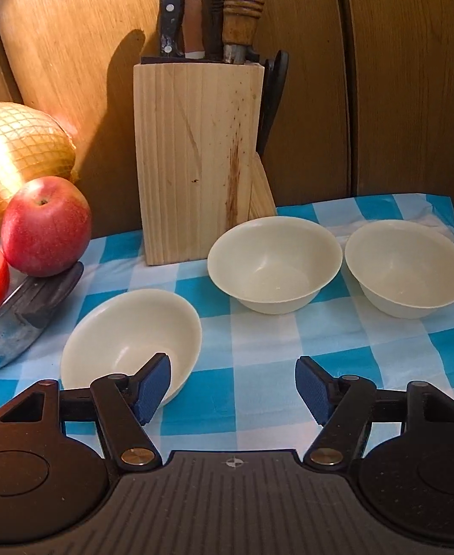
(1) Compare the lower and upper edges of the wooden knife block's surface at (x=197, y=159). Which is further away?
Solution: lower
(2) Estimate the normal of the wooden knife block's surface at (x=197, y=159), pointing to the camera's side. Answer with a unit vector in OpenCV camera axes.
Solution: [0.01, 0.66, -0.75]
